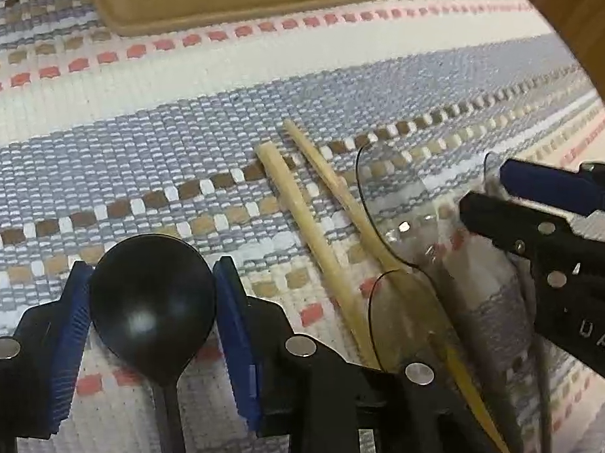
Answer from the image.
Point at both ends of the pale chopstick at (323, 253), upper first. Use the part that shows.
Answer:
(260, 143) and (377, 365)
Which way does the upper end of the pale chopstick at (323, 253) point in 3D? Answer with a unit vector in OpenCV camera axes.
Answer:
[-0.49, -0.87, 0.06]
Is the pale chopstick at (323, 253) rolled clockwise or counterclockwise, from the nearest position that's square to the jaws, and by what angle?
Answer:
counterclockwise by 30 degrees
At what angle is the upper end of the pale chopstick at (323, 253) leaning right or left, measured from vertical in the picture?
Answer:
left by 28 degrees
